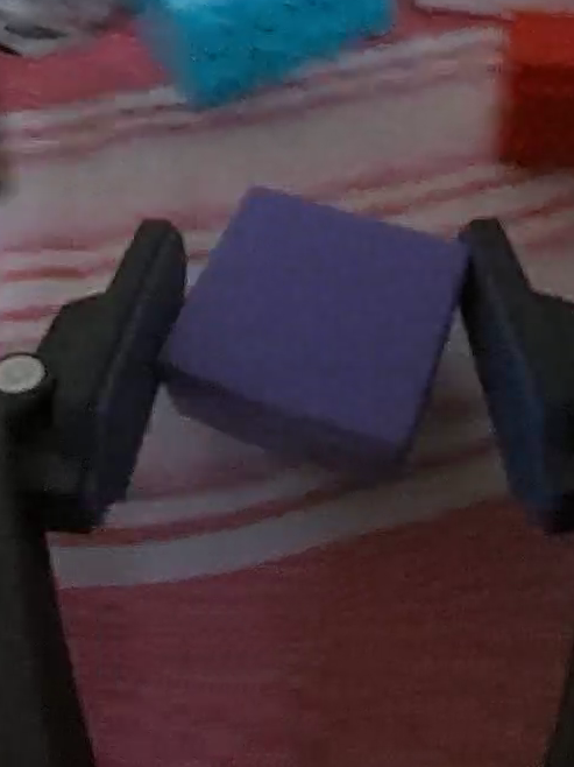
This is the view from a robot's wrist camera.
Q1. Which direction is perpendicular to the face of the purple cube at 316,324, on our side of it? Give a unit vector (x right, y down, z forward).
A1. x=-0.06, y=-0.39, z=-0.92

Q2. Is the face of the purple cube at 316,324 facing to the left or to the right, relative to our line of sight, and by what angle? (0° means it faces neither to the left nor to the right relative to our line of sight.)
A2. 1 deg to the left

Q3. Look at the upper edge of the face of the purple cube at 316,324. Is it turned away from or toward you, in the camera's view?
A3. away from me

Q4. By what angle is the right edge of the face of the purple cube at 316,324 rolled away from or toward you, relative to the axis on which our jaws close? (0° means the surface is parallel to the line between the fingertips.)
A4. 2 deg toward me

